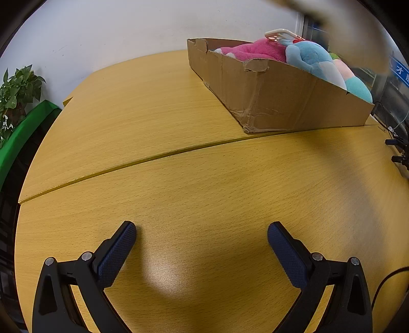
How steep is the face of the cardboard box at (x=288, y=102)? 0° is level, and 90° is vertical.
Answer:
85 degrees
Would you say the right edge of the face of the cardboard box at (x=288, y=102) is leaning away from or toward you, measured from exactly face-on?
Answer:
away
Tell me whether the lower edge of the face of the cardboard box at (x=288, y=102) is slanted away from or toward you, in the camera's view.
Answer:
away
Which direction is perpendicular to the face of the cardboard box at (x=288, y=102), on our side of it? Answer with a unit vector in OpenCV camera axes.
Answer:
[0.25, 0.80, -0.54]
